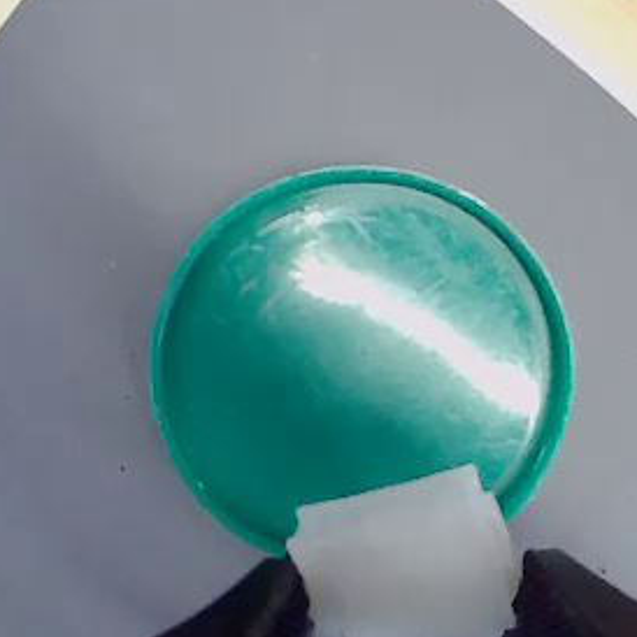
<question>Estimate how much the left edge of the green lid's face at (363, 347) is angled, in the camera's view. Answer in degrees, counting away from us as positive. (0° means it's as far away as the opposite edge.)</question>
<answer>0</answer>
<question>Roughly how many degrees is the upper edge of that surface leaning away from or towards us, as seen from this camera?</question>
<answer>7° towards</answer>
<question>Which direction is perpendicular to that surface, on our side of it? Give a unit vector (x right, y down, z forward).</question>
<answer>[-0.07, 0.07, -1.00]</answer>
